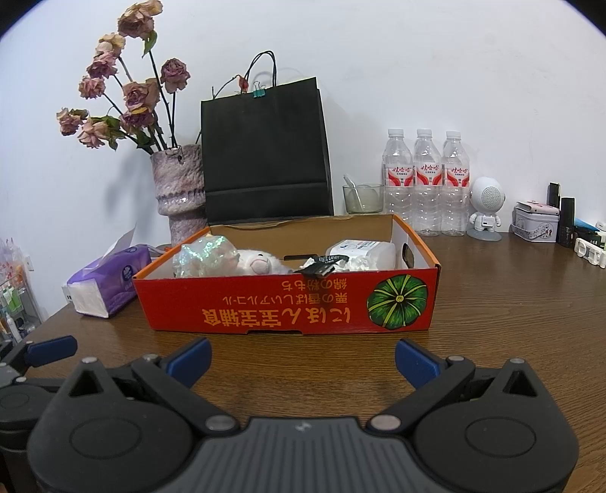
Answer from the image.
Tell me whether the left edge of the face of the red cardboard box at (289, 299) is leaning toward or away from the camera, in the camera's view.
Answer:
away from the camera
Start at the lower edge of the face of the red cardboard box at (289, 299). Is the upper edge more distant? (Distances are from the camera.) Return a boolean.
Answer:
false
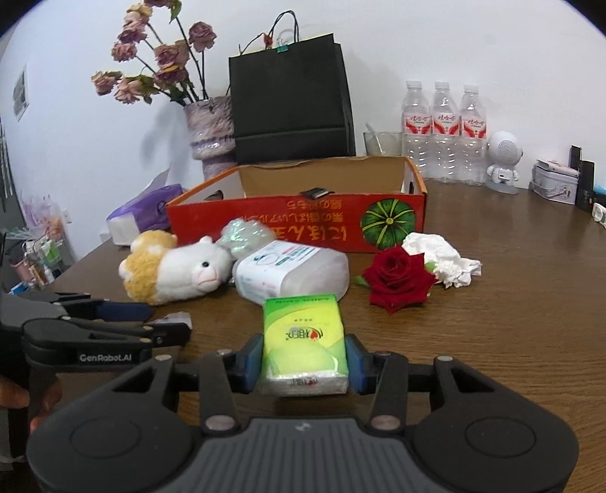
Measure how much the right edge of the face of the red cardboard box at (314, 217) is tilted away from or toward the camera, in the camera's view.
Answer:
toward the camera by 14 degrees
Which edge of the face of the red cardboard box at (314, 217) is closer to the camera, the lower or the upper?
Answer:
the upper edge
